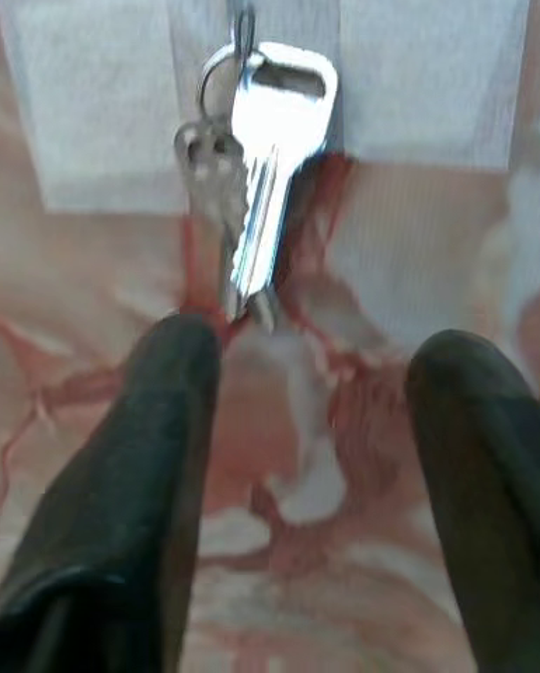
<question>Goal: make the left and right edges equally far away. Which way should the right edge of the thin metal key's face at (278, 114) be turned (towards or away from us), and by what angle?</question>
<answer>Turn it away from us by 3 degrees.</answer>
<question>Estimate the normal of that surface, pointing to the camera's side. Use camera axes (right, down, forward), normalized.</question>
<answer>x=-0.06, y=0.15, z=-0.99</answer>
